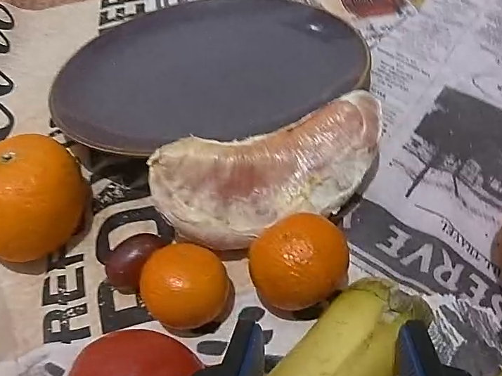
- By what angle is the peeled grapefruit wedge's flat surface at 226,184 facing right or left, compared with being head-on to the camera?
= 2° right
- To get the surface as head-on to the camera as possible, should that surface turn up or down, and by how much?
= turn it 9° down
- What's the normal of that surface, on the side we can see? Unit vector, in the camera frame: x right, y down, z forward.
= x=0.10, y=-0.15, z=-0.98
